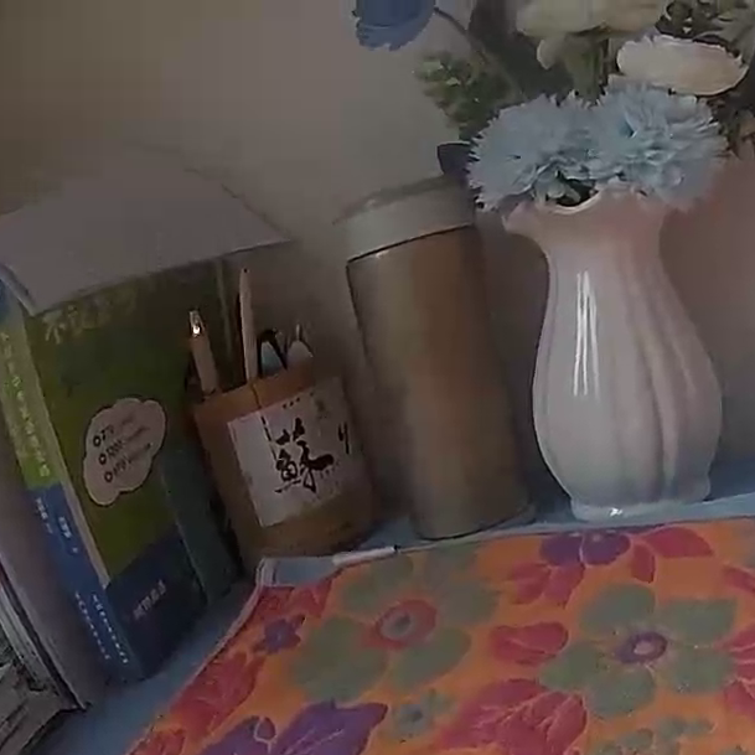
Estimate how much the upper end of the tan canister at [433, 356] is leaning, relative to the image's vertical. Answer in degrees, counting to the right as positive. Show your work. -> Ends: upper [395, 184]; lower [480, 531]
Result: -14
